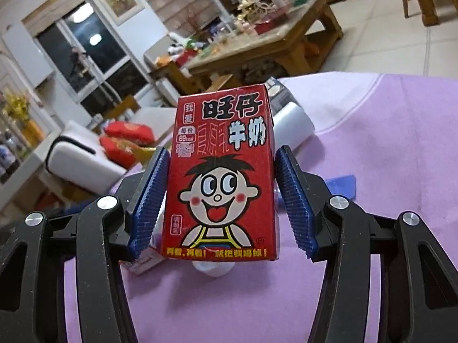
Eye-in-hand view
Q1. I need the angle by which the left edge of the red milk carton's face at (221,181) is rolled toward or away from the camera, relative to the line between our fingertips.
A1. 13° away.

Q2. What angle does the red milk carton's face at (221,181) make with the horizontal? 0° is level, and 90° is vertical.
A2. 37°.

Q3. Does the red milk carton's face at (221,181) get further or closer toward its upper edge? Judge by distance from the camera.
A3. Further.

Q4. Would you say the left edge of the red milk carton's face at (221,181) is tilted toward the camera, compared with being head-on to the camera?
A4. Nope.

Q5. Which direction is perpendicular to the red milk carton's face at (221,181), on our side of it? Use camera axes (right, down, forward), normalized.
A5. (-0.19, -0.30, -0.93)

